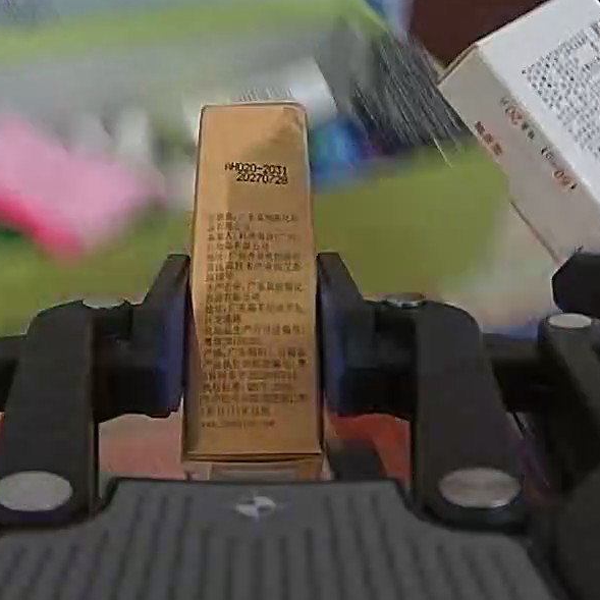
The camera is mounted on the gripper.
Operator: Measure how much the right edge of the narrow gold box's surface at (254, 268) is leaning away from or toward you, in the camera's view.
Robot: 5 degrees toward
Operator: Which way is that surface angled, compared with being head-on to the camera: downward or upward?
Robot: up
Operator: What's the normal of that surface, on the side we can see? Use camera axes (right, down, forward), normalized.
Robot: (-0.02, -0.52, -0.86)
